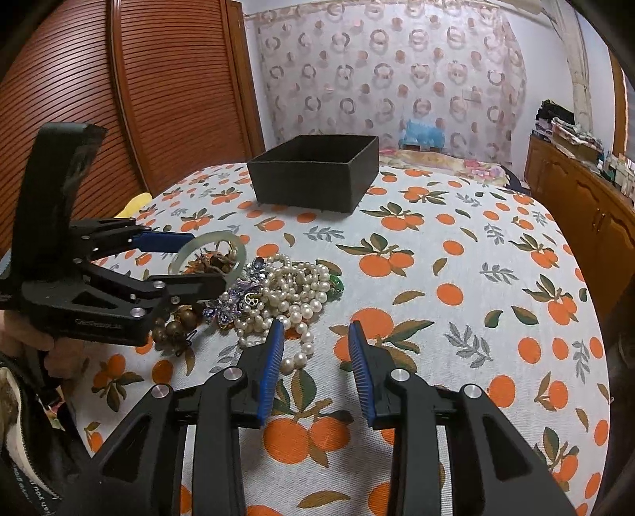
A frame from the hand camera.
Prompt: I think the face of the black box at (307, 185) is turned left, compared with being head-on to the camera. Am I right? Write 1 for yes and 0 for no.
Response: 1

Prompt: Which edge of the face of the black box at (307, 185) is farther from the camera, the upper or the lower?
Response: the lower edge

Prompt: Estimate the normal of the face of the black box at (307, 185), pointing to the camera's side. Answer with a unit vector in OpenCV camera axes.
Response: (-0.43, 0.64, -0.64)

